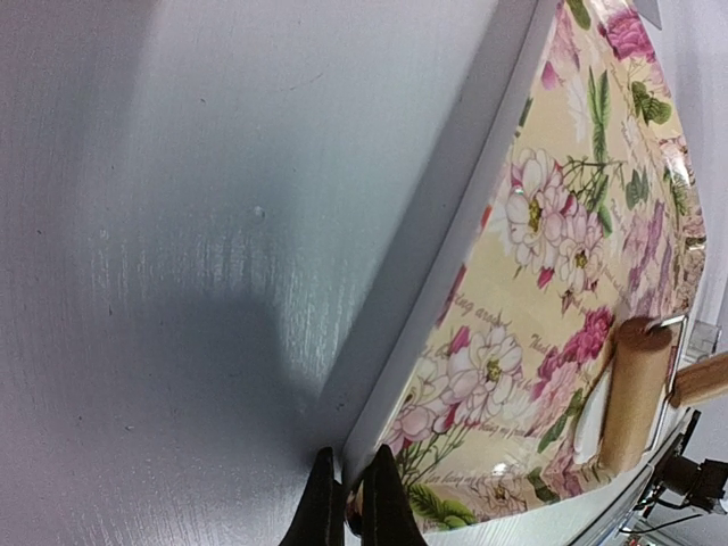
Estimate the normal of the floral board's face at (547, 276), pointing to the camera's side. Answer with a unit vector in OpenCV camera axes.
(0.50, 0.24, -0.83)
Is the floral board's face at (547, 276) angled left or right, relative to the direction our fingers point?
right
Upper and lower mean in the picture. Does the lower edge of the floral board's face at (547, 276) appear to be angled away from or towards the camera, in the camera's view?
away
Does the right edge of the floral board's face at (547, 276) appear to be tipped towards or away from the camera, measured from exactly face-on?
away
